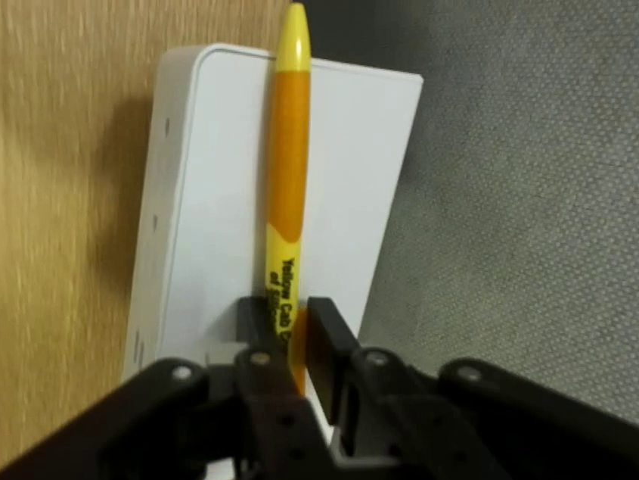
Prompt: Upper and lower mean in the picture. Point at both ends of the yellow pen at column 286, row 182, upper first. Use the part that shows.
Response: column 294, row 2 and column 279, row 345

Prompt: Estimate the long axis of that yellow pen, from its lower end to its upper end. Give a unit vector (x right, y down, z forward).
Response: [0.05, -0.97, -0.24]

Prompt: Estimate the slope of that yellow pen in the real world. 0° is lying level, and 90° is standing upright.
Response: 4°

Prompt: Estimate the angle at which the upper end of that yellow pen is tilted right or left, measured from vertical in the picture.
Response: 3° right

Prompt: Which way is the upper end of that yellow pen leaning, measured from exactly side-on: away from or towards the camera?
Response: towards the camera

